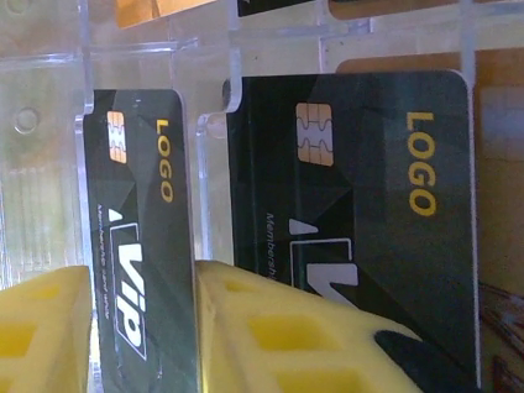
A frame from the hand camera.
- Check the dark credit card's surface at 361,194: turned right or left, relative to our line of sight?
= Left
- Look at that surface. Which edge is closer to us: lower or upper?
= Upper
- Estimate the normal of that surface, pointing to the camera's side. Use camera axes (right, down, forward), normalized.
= x=-0.77, y=0.17, z=-0.62
